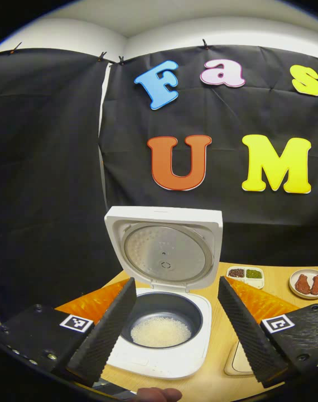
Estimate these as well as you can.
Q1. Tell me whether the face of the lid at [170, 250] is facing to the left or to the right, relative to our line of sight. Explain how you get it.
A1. Normal (right, down, forward): [-0.31, 0.41, -0.86]
Result: left

